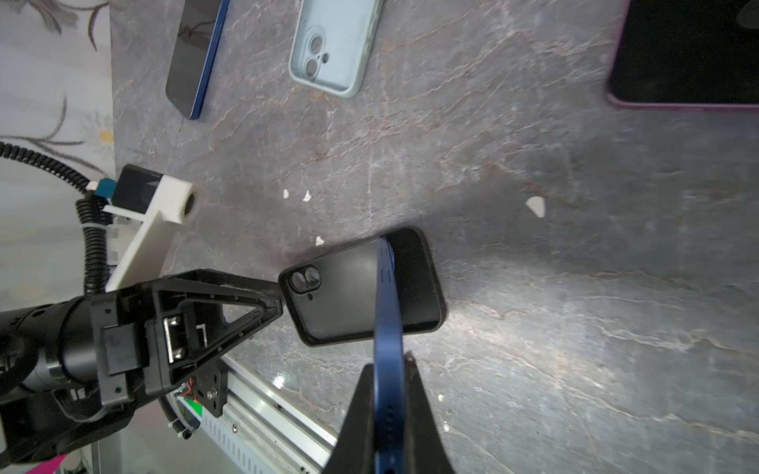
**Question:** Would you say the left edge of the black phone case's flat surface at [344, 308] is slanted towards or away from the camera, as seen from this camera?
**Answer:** away

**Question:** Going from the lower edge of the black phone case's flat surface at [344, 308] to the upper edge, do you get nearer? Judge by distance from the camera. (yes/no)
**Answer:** yes

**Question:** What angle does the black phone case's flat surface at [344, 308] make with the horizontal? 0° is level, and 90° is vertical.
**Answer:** 2 degrees

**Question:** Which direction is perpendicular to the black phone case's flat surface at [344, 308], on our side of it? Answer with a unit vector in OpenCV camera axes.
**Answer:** (-0.54, 0.13, -0.83)

